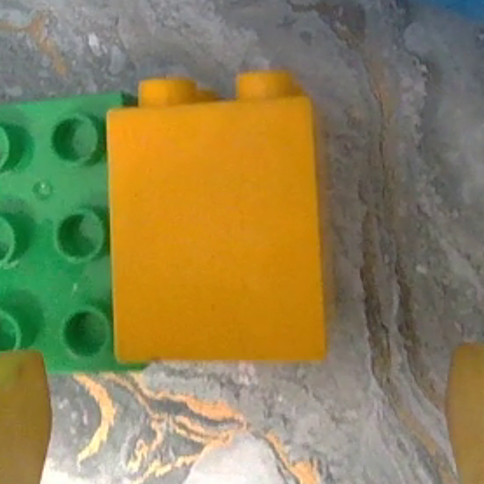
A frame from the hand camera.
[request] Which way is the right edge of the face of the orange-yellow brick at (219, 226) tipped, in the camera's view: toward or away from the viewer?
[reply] Toward
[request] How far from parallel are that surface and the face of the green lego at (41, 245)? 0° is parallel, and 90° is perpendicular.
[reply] 0°
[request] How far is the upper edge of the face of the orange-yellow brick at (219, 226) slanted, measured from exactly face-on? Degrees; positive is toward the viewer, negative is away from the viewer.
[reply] 5
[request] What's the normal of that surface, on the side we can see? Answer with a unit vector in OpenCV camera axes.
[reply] (-0.18, 0.10, -0.98)
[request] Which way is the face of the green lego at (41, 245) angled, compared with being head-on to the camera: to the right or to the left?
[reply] Left
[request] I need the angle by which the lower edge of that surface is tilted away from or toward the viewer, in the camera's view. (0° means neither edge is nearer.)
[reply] Away by 6°
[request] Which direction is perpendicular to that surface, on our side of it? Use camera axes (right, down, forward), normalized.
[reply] (-0.17, 0.11, -0.98)
